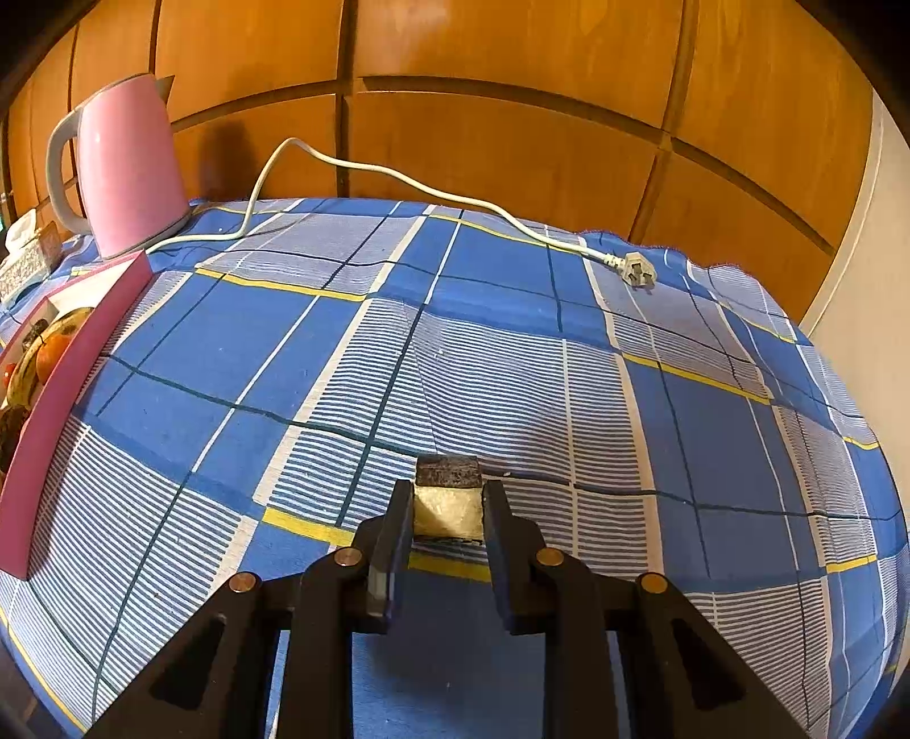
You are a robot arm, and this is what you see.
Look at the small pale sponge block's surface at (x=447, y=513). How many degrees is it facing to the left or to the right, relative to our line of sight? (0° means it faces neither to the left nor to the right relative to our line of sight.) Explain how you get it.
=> Normal (right, down, forward): [0.03, -0.11, -0.99]
Result: To the right by 1 degree.
